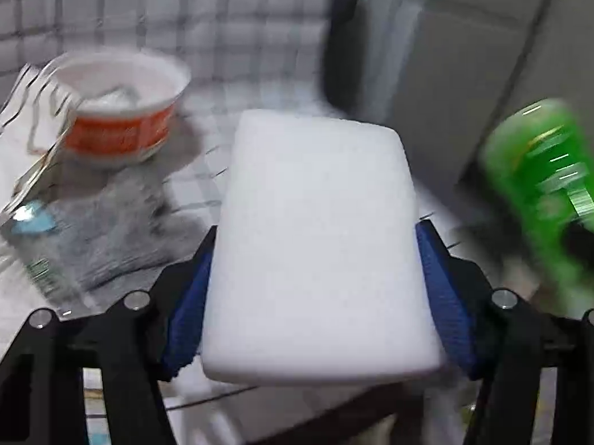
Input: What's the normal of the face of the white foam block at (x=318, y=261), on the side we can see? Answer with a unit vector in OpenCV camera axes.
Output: [0.11, -0.55, -0.83]
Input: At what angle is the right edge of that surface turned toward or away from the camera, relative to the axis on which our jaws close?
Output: 8° away
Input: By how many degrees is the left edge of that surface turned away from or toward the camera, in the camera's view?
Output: 10° toward
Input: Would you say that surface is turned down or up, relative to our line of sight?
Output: up
